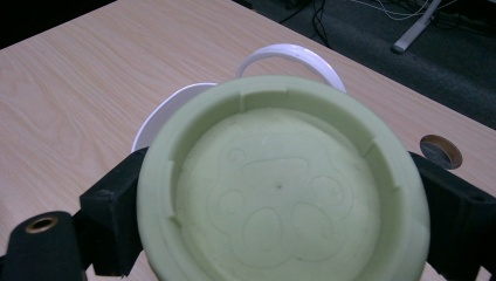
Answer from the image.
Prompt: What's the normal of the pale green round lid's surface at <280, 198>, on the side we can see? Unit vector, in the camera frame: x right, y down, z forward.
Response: (0.02, -0.44, -0.90)

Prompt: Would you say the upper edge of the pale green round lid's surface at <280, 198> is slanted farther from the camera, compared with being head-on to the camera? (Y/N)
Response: Y

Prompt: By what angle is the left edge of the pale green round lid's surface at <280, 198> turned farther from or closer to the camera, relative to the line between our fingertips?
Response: 0°.

